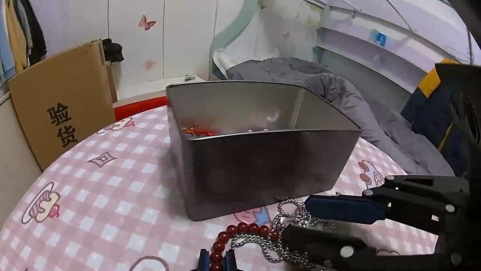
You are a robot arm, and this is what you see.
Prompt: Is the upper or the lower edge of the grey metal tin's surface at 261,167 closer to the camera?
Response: Upper.

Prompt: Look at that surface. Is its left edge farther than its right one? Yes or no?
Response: No.

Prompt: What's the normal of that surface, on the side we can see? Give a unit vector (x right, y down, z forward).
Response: (0.38, 0.52, -0.77)

